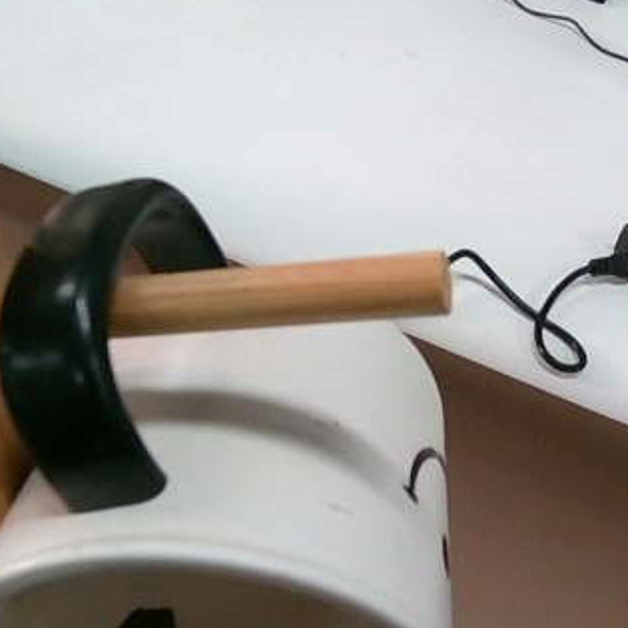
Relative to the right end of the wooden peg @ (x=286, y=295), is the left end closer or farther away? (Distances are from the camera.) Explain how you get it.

Ends: left (x=110, y=307); right (x=448, y=284)
Axis, right to left (right, down, forward): x=-0.92, y=0.06, z=0.40
Result: farther away

